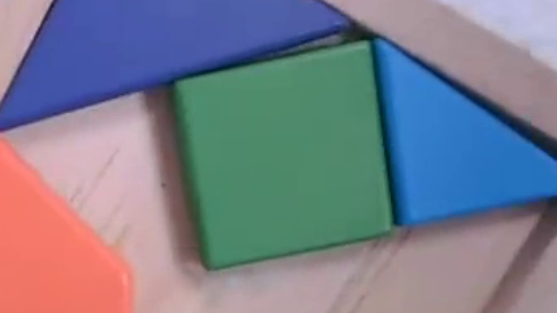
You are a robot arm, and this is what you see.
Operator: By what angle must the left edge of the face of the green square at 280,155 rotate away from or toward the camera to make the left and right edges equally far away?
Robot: Turn it 17 degrees away from the camera.
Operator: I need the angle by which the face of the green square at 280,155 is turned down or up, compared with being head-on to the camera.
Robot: 0 degrees.
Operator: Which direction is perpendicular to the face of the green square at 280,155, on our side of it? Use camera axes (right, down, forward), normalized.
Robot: [0.30, 0.00, -0.95]
